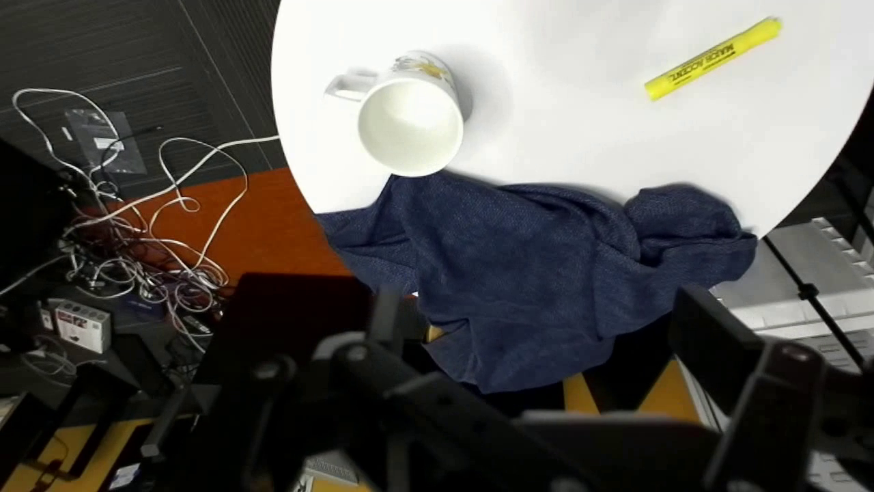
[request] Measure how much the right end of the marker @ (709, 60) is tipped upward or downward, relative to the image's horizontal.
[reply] 28 deg up
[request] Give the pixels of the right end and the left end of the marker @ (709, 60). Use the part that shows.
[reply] (781, 21) and (647, 94)
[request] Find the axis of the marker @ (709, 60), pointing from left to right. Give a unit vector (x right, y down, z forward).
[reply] [0.83, -0.42, -0.37]
